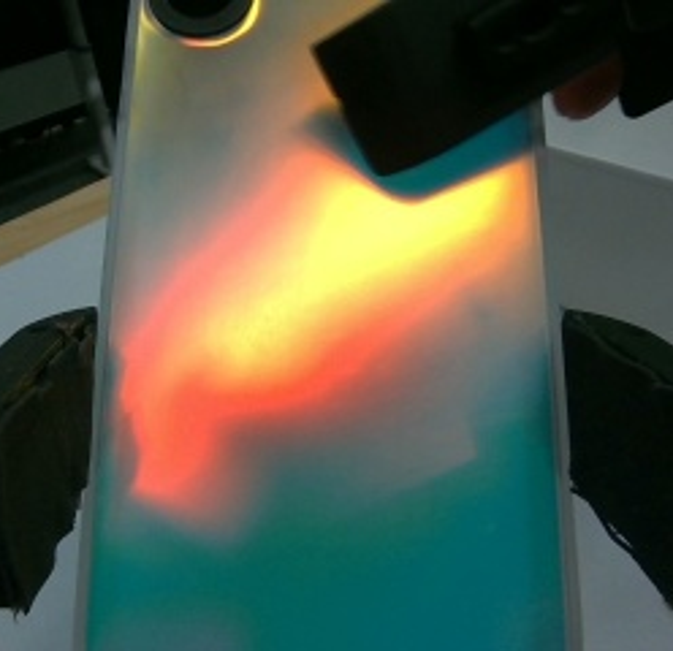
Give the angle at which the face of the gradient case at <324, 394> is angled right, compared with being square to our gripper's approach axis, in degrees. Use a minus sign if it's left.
0
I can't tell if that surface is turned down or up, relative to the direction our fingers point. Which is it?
Up.
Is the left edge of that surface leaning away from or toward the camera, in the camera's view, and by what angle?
Toward by 5 deg.
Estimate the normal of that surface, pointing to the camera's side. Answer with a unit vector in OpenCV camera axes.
x=0.11, y=-0.17, z=-0.98
